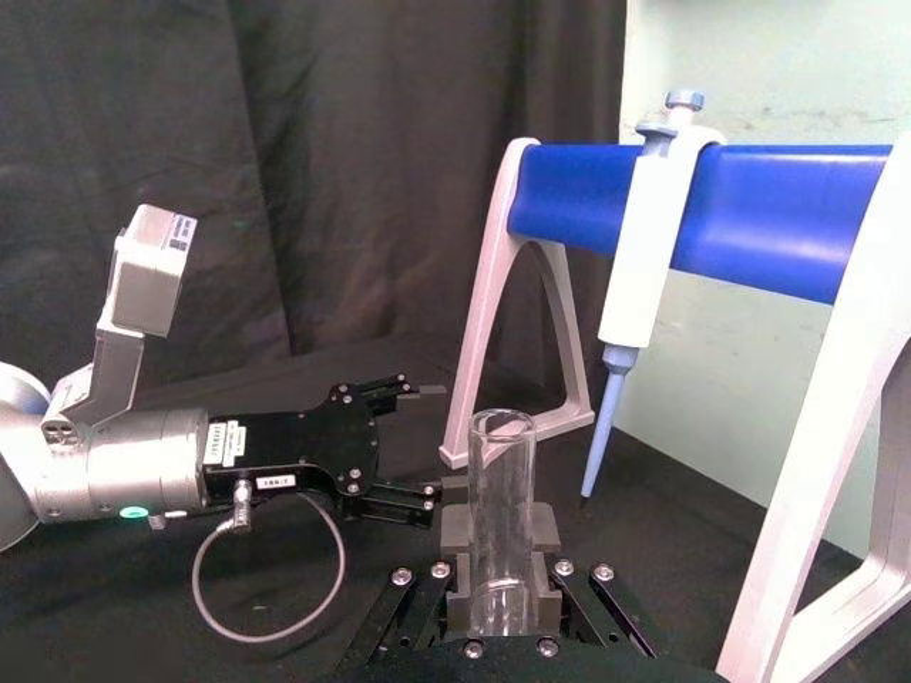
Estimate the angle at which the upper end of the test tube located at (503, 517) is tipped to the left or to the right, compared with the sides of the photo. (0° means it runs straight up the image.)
2° to the right
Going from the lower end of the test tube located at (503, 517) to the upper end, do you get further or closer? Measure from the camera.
closer
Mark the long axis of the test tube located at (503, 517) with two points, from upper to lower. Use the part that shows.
(507, 409) and (498, 637)
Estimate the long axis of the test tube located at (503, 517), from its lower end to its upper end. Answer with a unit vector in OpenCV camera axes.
[0.02, -0.98, -0.19]
